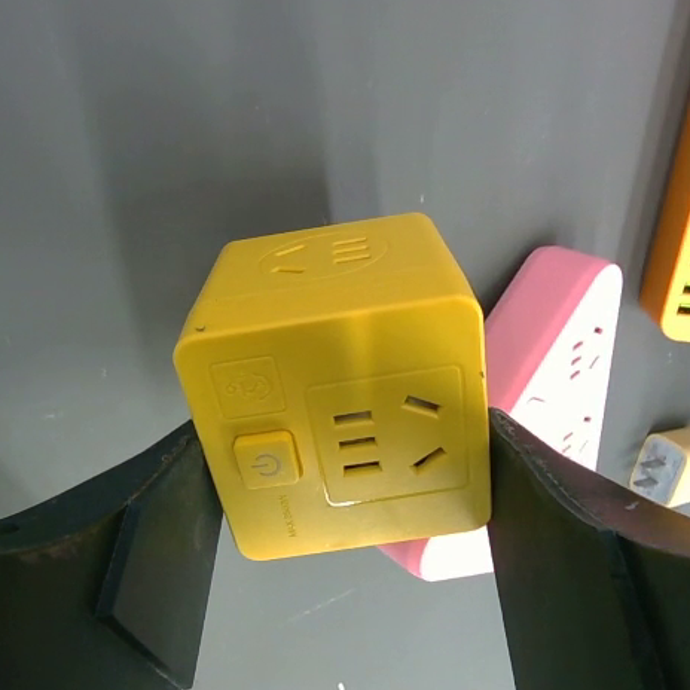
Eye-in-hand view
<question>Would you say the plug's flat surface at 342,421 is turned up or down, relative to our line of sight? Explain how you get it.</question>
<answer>Normal (right, down, forward): (0.05, 0.40, -0.91)
Result: down</answer>
